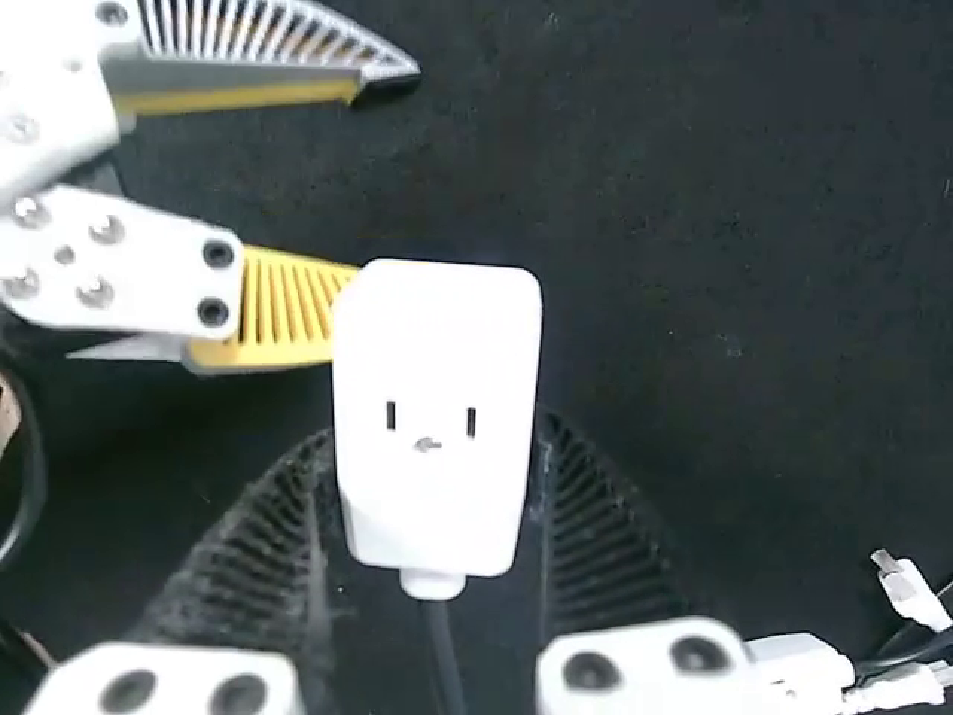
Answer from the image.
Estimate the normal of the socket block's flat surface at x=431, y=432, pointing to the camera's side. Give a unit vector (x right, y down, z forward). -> (-0.08, 0.34, -0.94)
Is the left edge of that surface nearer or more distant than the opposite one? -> More distant
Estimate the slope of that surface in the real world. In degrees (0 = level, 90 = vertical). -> 22°
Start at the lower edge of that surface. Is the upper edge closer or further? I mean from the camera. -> Closer
